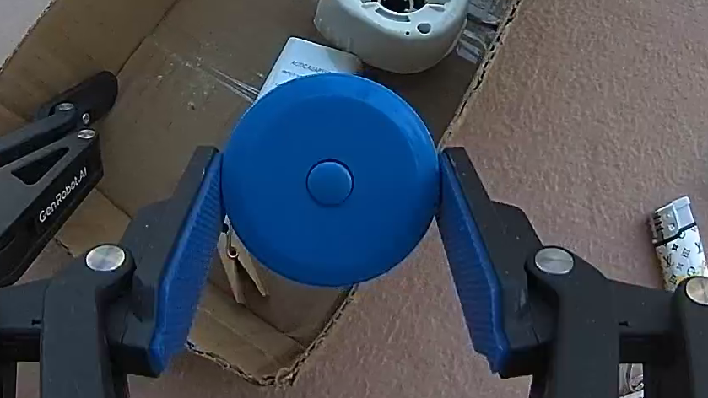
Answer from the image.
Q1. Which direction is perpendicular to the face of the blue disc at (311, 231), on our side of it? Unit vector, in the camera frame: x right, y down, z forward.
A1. x=0.01, y=0.16, z=-0.99

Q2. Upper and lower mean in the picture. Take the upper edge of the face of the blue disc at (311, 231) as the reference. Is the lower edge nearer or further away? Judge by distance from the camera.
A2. further away

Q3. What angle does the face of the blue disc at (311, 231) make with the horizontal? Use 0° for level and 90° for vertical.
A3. 20 deg

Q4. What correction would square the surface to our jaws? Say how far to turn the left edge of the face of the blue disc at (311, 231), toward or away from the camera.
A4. turn it 2 deg toward the camera

